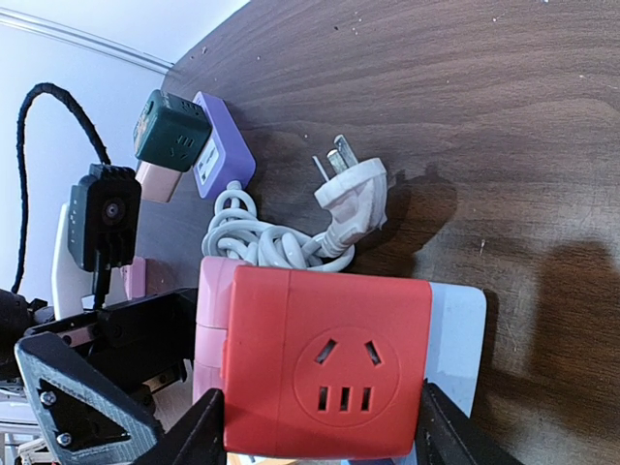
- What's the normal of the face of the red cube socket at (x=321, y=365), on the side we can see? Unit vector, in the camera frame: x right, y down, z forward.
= (0.12, -0.16, -0.98)
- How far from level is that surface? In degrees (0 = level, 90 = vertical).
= 53°
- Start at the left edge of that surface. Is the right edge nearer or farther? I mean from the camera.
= Farther
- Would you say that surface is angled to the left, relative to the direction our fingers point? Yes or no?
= No
